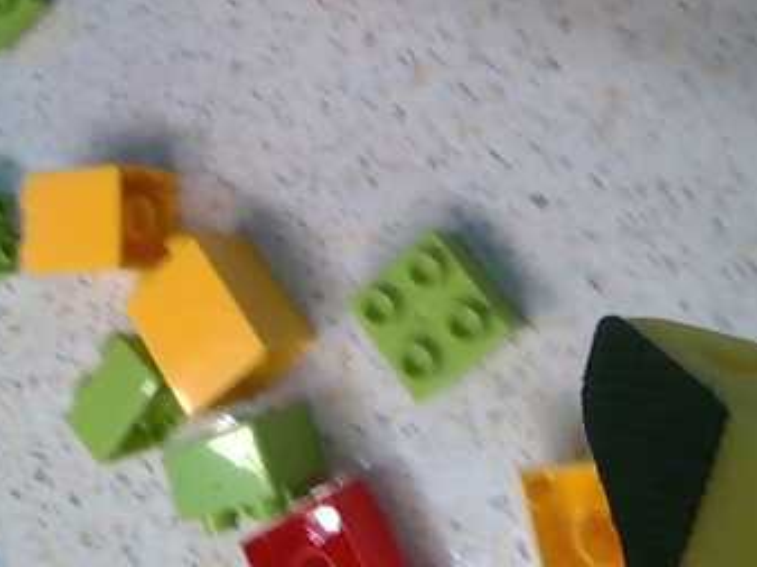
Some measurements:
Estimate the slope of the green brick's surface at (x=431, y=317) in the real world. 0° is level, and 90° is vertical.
3 degrees
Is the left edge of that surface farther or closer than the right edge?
farther
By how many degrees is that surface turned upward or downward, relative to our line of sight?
down by 2 degrees
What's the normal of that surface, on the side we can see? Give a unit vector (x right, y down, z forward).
x=-0.36, y=0.00, z=-0.93
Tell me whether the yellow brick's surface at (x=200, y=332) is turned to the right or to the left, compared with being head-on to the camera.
left
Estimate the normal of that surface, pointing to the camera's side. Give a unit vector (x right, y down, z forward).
x=-0.36, y=0.04, z=-0.93
